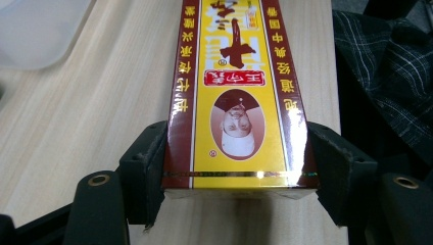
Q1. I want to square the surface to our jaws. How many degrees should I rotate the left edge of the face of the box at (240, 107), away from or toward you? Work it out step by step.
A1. Normal (right, down, forward): [0.00, -0.48, -0.88]
Line between the fingertips: [1.00, 0.00, 0.00]
Result: 0 degrees

